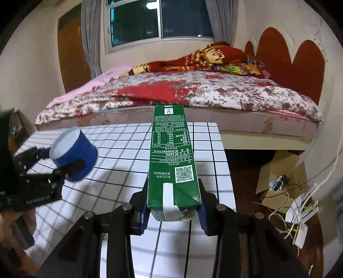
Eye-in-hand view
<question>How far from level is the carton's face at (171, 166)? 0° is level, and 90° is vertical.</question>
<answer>11°</answer>
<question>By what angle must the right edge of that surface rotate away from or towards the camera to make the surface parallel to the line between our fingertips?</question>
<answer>turn it 2° away from the camera</answer>
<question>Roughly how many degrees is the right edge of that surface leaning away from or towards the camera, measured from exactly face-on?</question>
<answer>2° towards</answer>
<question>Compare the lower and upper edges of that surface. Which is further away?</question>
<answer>upper</answer>
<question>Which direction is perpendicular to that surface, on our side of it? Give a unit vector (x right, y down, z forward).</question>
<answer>[-0.03, -0.70, -0.71]</answer>
